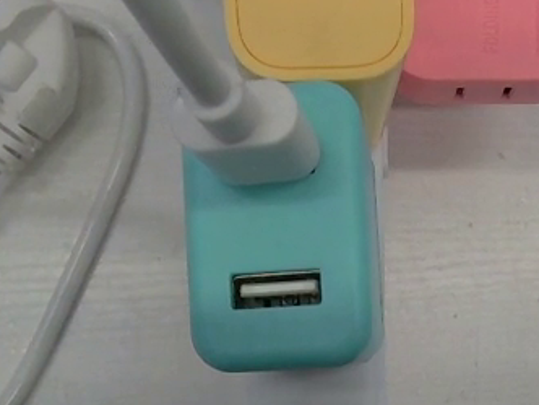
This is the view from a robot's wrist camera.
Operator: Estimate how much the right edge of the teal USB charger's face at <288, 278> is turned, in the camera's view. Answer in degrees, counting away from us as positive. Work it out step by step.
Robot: Normal (right, down, forward): x=-0.11, y=-0.15, z=-0.98
Result: -5
